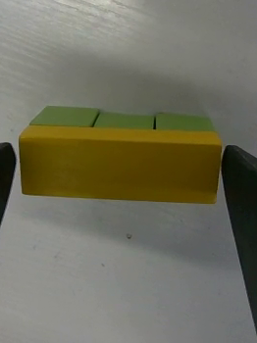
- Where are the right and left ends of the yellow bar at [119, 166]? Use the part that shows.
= [220, 171] and [17, 160]
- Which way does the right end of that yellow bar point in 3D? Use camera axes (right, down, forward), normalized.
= [1.00, 0.05, -0.05]
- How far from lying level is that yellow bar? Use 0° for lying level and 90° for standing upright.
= 1 degree.
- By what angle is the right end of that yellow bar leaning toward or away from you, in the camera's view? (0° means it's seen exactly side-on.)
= 5 degrees toward me.
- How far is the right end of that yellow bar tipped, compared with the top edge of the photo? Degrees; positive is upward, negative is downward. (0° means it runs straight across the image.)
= -3
